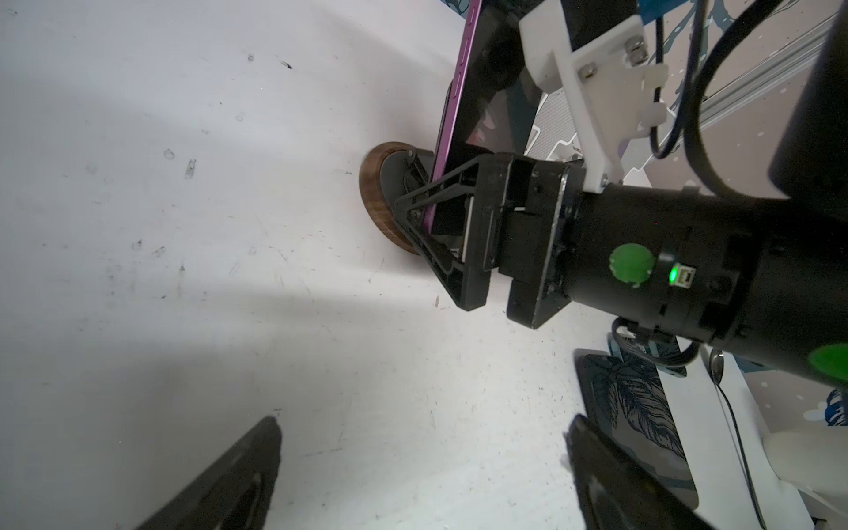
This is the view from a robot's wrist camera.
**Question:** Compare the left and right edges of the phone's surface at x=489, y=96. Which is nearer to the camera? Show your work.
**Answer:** Normal (right, down, forward): [0.58, 0.38, -0.72]
Result: the left edge

